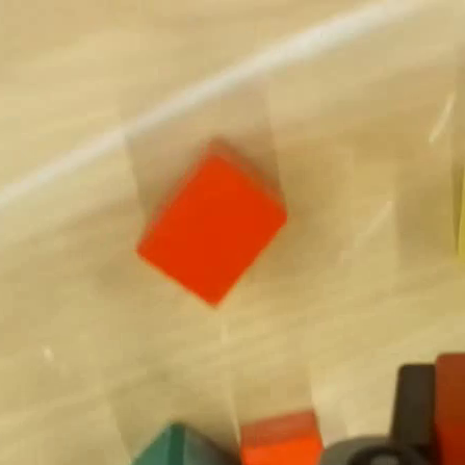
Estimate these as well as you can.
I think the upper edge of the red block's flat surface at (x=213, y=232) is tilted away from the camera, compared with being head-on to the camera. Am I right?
no
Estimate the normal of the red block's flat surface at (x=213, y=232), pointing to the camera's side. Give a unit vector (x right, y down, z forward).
[-0.06, 0.27, -0.96]
